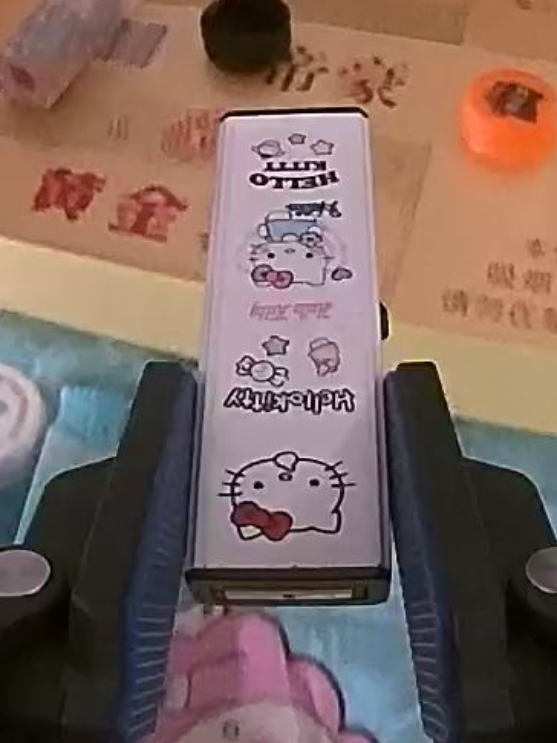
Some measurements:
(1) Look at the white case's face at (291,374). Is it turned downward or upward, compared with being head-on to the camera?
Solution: Upward
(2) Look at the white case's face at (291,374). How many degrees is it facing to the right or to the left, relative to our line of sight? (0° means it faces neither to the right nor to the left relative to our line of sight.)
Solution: 4° to the left
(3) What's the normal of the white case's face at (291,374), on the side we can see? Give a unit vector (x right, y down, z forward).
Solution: x=-0.08, y=-0.48, z=-0.87
